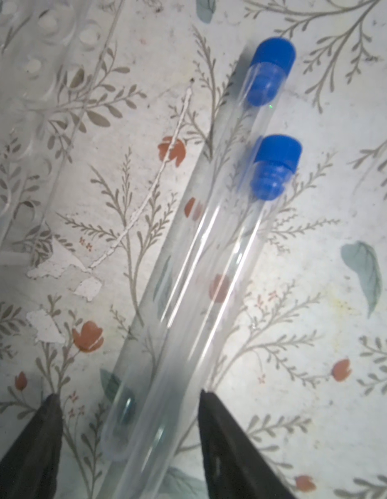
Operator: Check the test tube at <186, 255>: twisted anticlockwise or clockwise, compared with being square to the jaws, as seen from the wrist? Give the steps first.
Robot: Ends: upper <281, 38>; lower <99, 452>
Axis, lower to upper (right, down, forward): [0.41, -0.90, 0.12]
Fingers: [-0.21, -0.45, 0.87]
Result: clockwise
